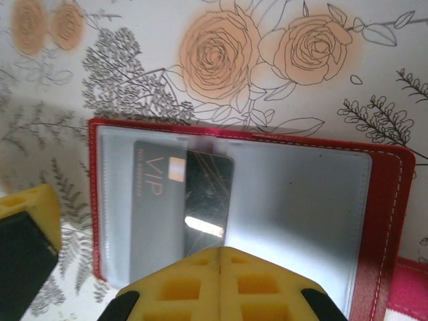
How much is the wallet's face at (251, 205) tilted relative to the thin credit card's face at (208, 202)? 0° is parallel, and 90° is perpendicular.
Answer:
0 degrees
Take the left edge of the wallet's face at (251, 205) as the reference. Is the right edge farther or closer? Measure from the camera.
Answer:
Closer
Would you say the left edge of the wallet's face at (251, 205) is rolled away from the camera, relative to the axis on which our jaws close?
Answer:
Yes
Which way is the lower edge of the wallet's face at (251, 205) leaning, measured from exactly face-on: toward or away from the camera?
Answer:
Away
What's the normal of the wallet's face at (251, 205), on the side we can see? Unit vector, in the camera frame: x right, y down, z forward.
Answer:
(-0.47, 0.13, -0.88)
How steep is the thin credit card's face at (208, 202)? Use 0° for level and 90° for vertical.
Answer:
1 degree
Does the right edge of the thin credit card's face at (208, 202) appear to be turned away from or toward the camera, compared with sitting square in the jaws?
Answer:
Toward
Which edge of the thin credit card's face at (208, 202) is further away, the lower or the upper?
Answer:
Lower
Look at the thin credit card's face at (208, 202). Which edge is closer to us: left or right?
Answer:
Right
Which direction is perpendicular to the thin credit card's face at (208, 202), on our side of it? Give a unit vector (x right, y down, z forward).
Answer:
(-0.47, 0.12, -0.87)
